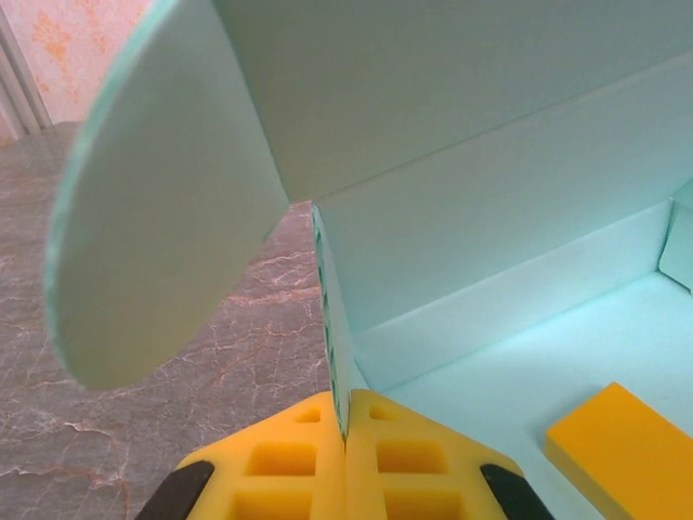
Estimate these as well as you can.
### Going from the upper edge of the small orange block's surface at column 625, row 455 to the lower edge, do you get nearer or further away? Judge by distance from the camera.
Nearer.

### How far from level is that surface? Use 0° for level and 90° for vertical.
11°.

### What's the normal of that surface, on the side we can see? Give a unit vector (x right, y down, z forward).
x=-0.23, y=-0.76, z=-0.60

